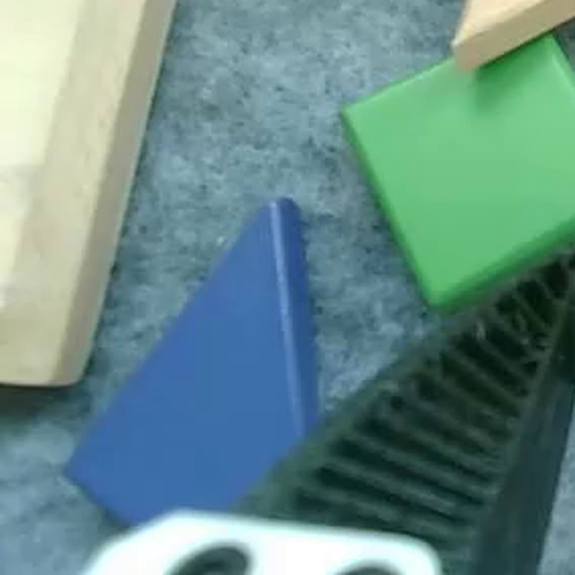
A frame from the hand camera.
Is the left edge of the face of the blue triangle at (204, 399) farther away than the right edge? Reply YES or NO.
YES
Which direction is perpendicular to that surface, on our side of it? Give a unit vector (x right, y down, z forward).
(-0.32, -0.13, -0.94)
